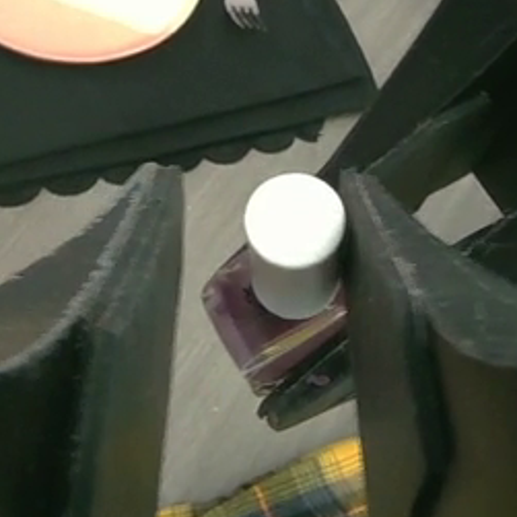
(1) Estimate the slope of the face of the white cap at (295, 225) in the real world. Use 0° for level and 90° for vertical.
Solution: 13 degrees.
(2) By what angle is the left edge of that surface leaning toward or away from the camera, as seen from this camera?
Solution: Toward by 6 degrees.
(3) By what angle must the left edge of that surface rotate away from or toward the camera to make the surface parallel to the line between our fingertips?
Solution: Turn it away from the camera by 4 degrees.
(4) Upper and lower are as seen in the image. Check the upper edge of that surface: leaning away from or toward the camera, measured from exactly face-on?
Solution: Away.
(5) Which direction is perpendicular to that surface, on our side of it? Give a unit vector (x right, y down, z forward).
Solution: [0.06, -0.29, -0.95]
